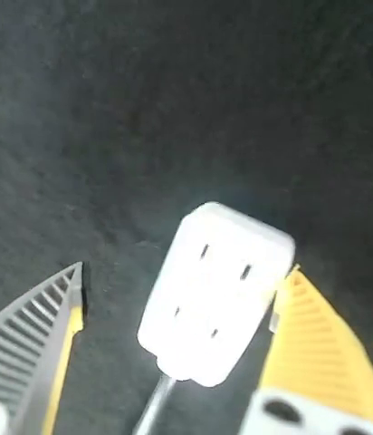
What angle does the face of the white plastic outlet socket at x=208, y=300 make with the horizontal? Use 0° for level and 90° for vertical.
4 deg
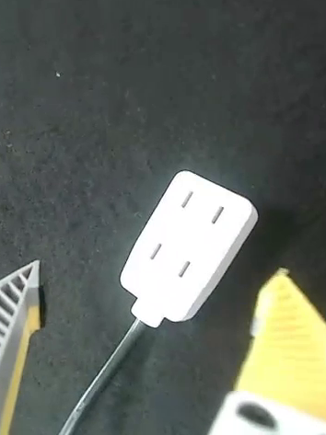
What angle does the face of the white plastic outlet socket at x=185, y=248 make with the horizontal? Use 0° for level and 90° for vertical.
3 deg
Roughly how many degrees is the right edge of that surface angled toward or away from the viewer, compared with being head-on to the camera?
toward the viewer by 15 deg
